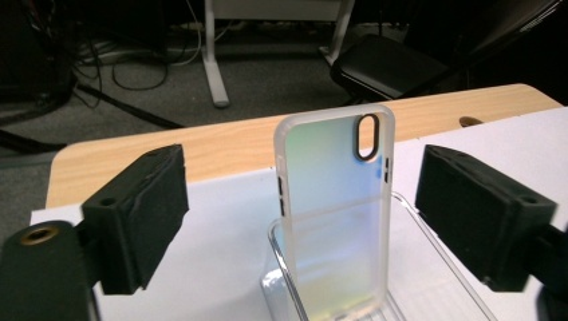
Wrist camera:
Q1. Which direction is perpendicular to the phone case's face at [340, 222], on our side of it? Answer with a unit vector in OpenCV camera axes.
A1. x=0.40, y=0.28, z=-0.87

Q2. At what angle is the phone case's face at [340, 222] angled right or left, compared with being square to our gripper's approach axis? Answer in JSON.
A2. {"direction": "right", "degrees": 24}

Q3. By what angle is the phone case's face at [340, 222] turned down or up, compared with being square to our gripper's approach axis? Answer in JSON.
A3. {"direction": "none", "degrees": 0}

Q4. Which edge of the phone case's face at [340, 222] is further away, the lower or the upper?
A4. Lower.

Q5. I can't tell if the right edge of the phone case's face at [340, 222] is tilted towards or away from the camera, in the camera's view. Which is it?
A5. Away.

